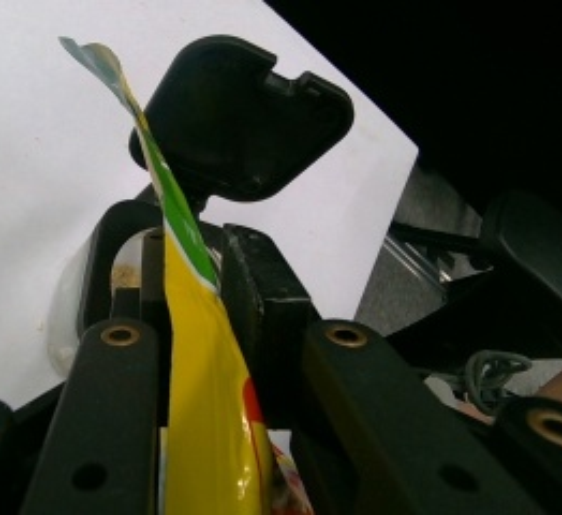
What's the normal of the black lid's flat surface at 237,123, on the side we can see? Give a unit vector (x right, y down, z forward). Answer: x=0.04, y=0.87, z=-0.50
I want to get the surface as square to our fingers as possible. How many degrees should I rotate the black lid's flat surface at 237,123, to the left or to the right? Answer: turn it 7° to the right
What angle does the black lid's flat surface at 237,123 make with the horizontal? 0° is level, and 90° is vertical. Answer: 83°
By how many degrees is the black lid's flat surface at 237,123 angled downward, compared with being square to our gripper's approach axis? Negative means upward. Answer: 43
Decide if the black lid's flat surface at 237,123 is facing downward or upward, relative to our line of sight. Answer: downward
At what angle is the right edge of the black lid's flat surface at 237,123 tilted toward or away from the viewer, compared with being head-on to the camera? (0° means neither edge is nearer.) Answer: 1° away from the viewer
